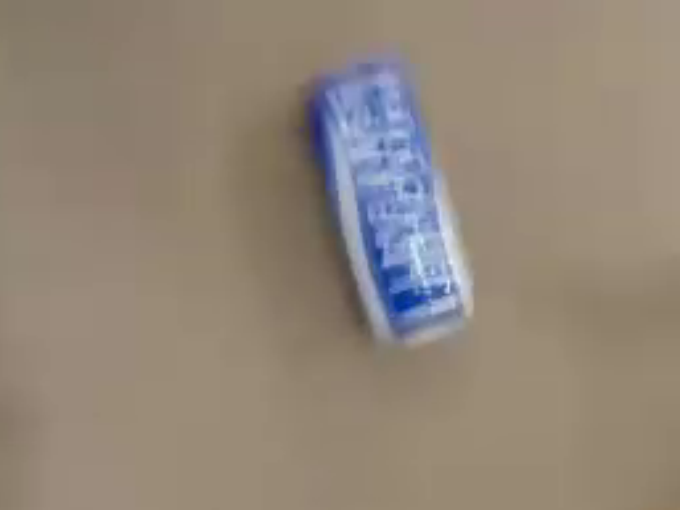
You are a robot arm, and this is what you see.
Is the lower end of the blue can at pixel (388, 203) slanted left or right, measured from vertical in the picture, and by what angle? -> 17 degrees right.
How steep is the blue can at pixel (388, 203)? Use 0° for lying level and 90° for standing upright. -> 1 degree.
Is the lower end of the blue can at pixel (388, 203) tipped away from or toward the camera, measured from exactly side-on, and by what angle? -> 5 degrees toward.
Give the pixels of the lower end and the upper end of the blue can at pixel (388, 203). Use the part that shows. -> (431, 340) and (347, 67)
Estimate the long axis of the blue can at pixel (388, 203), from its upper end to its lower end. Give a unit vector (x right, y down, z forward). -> (0.32, 0.95, -0.05)
